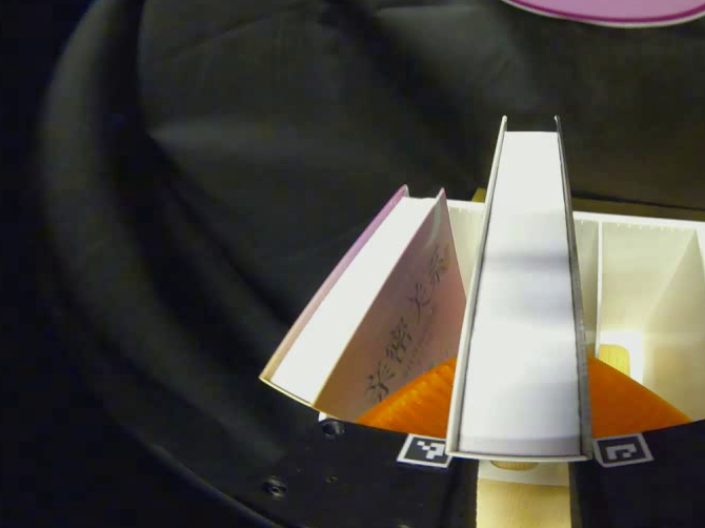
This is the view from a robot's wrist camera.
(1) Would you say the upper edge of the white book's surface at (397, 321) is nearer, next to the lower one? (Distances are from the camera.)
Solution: yes
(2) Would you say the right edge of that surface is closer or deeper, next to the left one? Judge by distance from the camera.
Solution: deeper
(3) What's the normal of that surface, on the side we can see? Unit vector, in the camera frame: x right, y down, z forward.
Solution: x=0.76, y=0.09, z=-0.64
